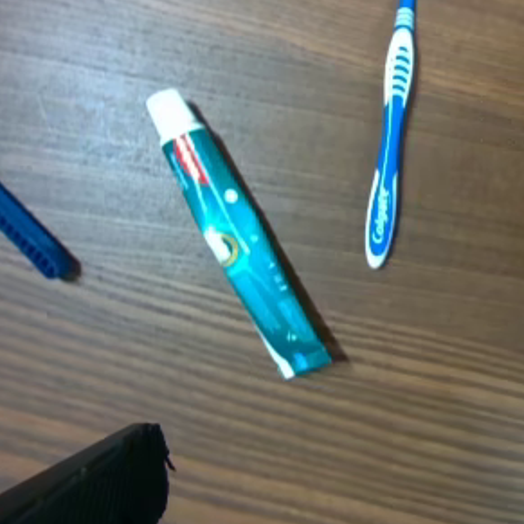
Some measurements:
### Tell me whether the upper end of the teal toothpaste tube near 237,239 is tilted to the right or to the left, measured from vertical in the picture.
Left.

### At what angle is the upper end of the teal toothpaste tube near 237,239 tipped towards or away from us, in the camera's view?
Away by 6 deg.

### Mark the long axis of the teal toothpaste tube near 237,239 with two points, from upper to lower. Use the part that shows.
161,92 and 308,375

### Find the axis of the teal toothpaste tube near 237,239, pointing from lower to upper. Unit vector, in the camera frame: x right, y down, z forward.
x=-0.45, y=-0.89, z=0.04

